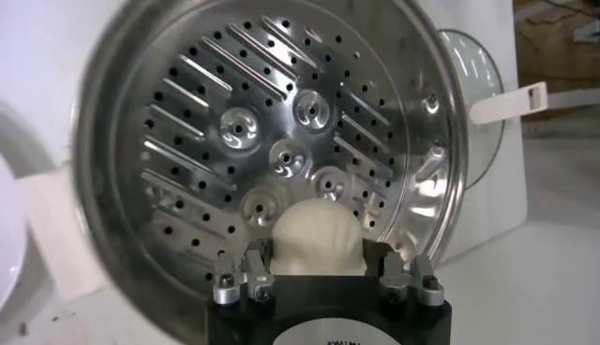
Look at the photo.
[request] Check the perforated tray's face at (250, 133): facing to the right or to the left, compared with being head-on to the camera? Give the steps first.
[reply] Normal (right, down, forward): [0.38, 0.09, -0.92]
Result: right
